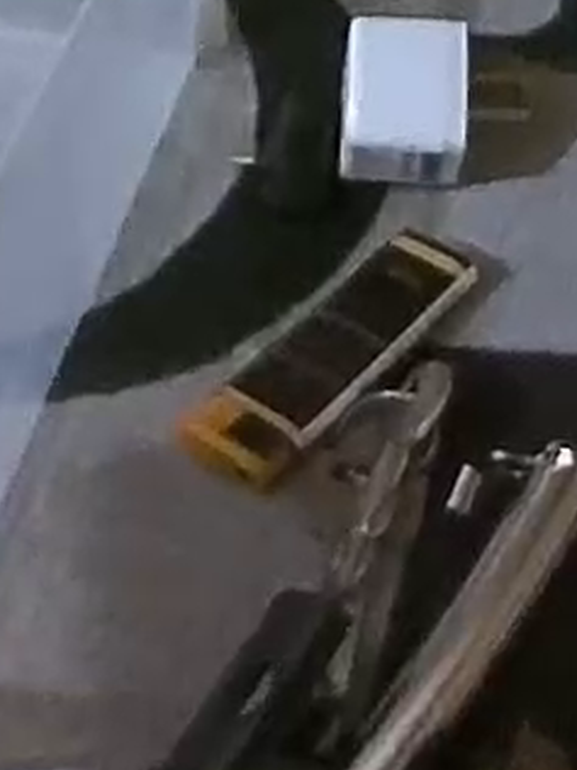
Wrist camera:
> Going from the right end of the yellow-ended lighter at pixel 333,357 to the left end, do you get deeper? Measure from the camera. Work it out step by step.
Ends: left 205,471; right 457,239
Axis, right to left (right, down, forward): [-0.64, 0.63, -0.44]
Result: No.
